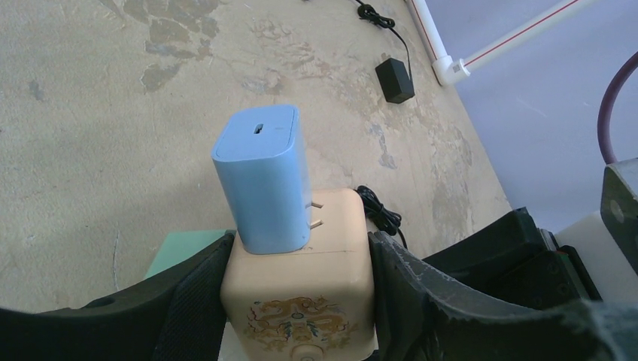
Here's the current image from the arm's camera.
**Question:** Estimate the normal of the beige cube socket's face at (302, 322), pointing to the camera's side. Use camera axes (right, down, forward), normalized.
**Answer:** [-0.01, 0.48, -0.88]

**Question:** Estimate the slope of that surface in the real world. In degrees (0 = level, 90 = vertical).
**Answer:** 64 deg

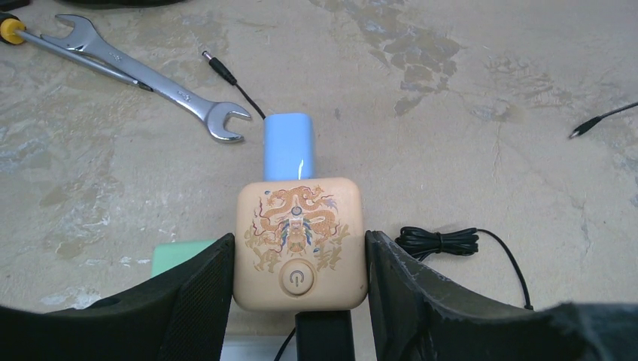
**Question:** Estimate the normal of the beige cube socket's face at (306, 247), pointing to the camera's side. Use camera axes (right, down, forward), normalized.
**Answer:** [-0.07, -0.32, -0.95]

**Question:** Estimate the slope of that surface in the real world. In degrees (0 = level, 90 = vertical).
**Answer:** 14 deg

